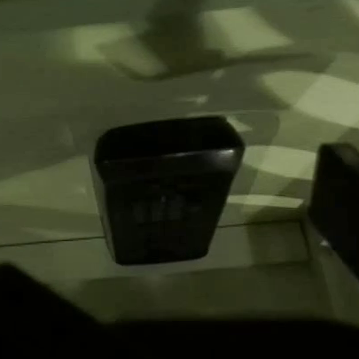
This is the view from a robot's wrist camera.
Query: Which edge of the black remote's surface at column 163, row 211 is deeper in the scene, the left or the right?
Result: right
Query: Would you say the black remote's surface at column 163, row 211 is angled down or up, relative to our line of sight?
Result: down
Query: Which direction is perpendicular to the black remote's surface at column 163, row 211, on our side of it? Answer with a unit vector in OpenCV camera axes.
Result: (0.13, 0.93, -0.35)
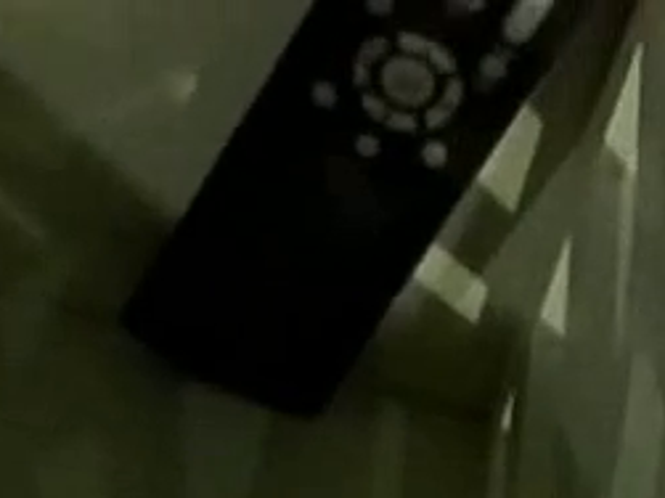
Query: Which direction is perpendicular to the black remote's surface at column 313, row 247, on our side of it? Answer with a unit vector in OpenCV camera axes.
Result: (-0.23, 0.64, -0.73)
